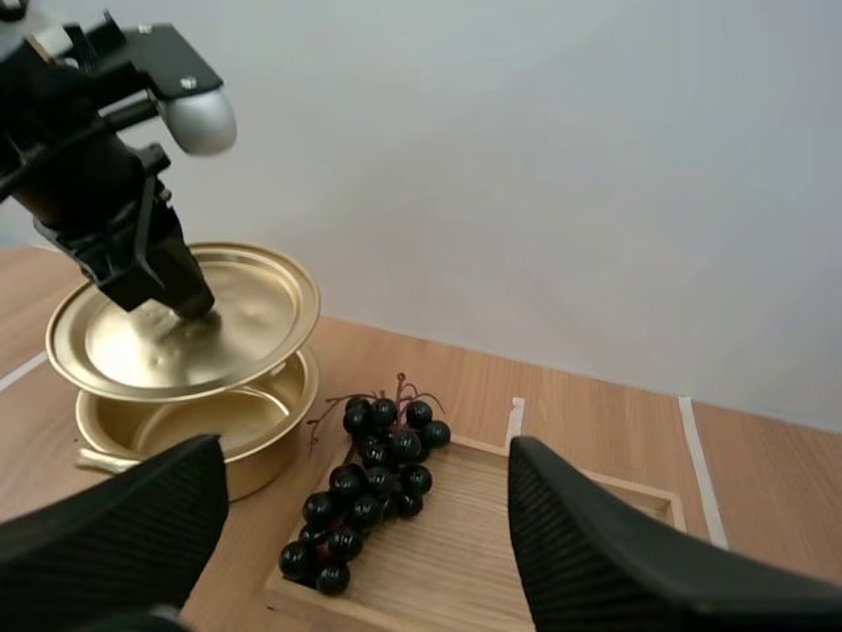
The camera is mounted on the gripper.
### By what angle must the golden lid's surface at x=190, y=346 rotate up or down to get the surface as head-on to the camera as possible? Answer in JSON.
{"turn": "down", "degrees": 47}

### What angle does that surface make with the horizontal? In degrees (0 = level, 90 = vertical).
6°

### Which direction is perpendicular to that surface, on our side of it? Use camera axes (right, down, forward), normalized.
[0.11, -0.76, -0.64]

